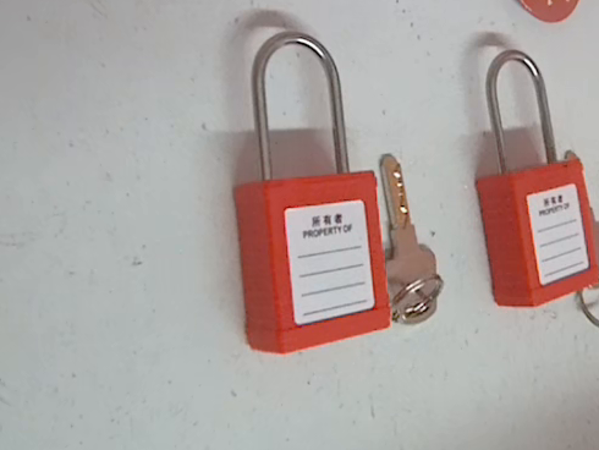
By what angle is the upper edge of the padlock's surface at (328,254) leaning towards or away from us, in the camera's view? away by 1°
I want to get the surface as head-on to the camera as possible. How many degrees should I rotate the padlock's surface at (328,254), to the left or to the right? turn it left by 32°
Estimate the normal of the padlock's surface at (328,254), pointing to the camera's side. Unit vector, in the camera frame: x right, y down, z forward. [0.51, -0.04, -0.86]
